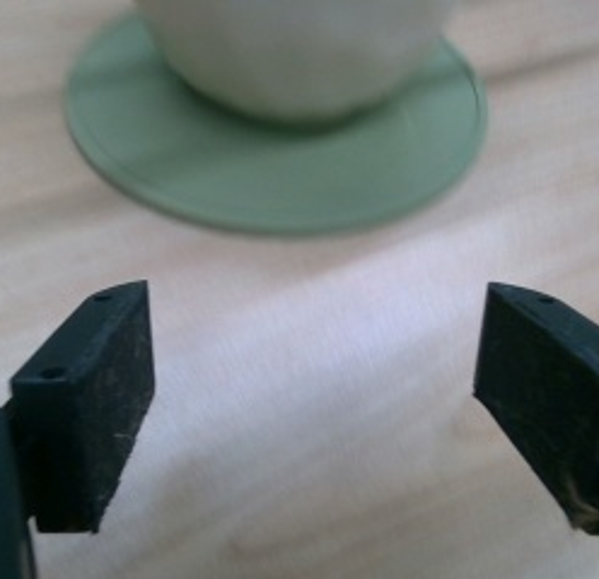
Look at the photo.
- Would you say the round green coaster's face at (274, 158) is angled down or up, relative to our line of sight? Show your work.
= Normal (right, down, forward): (0.09, -0.58, -0.81)
Result: up
